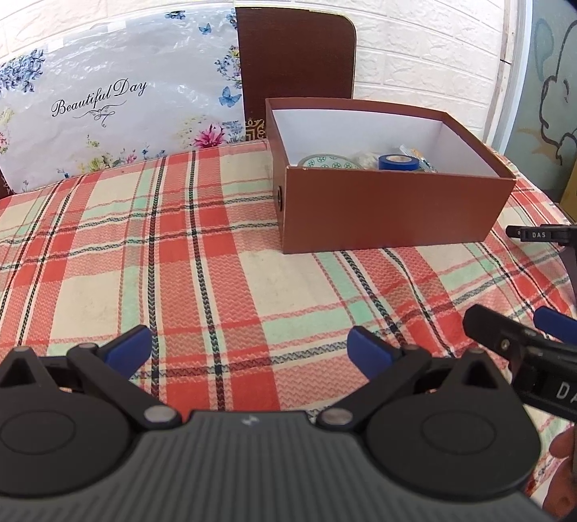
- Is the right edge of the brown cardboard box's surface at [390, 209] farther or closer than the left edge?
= Farther
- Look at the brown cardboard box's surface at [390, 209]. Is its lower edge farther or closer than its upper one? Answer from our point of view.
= Farther
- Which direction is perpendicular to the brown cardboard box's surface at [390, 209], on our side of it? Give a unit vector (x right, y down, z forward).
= [0.13, 0.79, -0.60]
